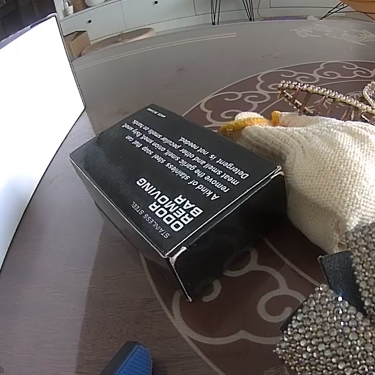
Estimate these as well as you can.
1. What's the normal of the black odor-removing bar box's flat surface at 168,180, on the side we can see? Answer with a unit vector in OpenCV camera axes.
[-0.24, -0.71, -0.66]
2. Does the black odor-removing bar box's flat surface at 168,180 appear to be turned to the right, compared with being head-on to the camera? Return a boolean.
False
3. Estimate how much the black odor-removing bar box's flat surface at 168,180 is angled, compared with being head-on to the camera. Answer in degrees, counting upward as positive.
49
